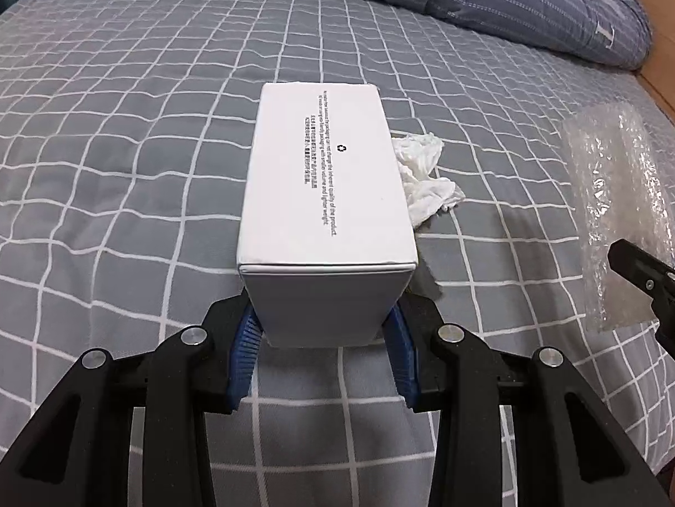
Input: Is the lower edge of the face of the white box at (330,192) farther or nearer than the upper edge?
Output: nearer
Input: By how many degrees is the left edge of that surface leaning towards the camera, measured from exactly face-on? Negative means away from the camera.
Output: 3
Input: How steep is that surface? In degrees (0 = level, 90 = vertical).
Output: 10 deg
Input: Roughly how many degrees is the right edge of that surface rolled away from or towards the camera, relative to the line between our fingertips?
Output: 1 deg away from the camera
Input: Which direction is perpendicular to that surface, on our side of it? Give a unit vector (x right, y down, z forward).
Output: x=0.07, y=-0.45, z=-0.89
